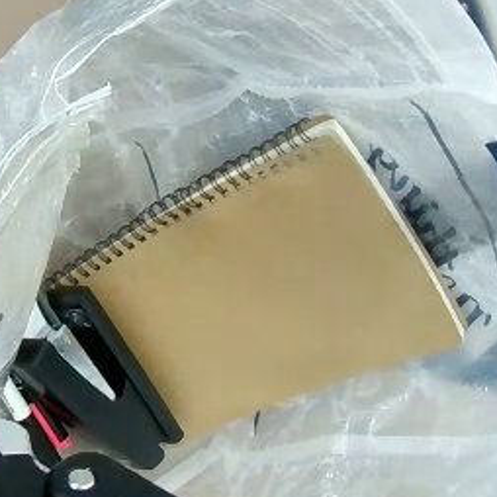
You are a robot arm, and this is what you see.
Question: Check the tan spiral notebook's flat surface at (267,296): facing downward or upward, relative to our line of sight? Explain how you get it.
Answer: Normal (right, down, forward): (-0.30, 0.65, -0.70)
Result: Down

